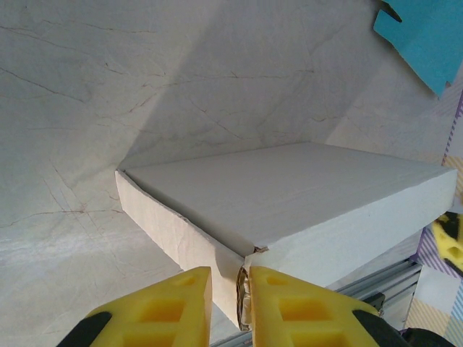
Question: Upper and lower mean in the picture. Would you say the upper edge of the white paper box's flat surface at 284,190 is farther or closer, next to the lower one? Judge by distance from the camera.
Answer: Farther

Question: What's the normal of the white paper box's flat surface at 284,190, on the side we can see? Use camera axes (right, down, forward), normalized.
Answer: [0.00, -0.96, -0.29]

